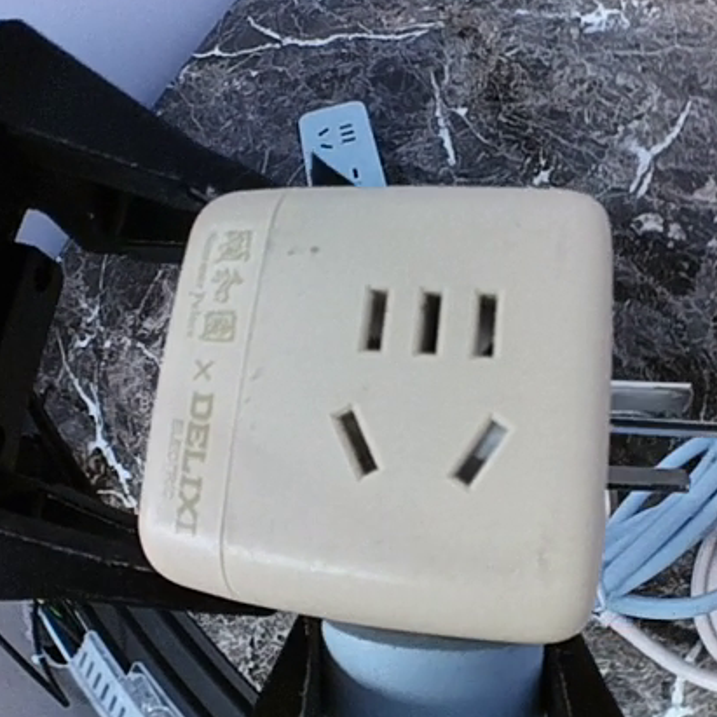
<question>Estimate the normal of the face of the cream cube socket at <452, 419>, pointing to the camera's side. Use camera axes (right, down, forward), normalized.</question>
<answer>[-0.28, -0.25, -0.93]</answer>
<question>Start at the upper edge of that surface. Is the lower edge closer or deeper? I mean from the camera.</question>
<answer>Closer.</answer>
